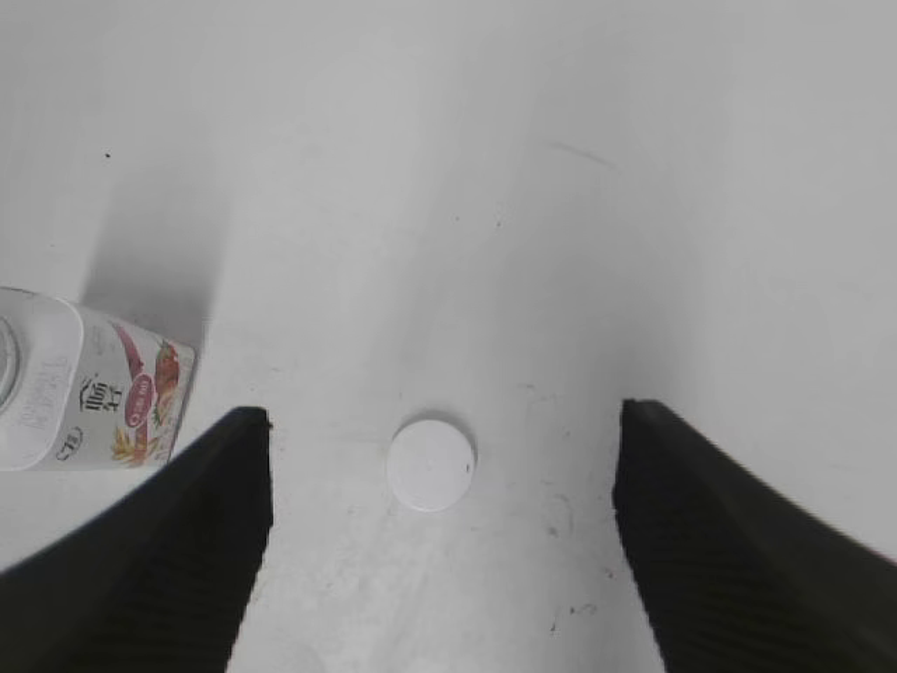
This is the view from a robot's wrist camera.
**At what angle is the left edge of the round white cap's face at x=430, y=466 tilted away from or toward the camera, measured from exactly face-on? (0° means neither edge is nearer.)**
Away from the camera by 3 degrees

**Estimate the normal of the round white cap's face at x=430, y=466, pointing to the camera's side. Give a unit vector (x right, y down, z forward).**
x=-0.03, y=-0.12, z=-0.99

